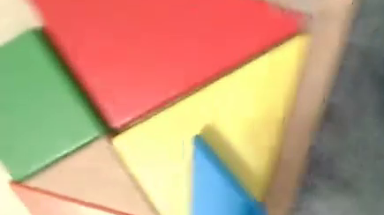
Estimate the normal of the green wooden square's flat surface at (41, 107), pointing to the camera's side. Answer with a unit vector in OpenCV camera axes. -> (-0.24, 0.11, -0.96)
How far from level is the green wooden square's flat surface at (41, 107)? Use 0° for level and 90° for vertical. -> 4°.
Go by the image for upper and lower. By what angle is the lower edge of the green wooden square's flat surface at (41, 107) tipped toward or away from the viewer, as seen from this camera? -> 9° away.
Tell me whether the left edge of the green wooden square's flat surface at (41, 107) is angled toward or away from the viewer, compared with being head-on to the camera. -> Away.
